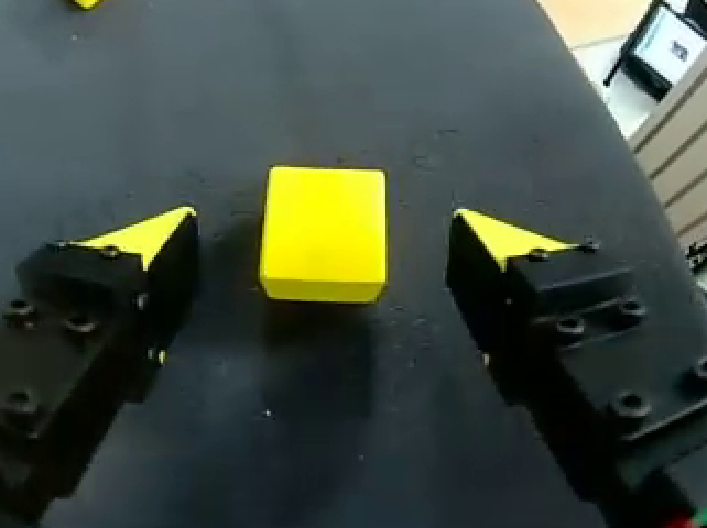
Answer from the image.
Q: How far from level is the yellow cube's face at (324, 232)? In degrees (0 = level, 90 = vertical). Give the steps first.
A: Normal (right, down, forward): (0.08, -0.23, -0.97)
Up: (0.07, -0.25, -0.97)
Result: 1°
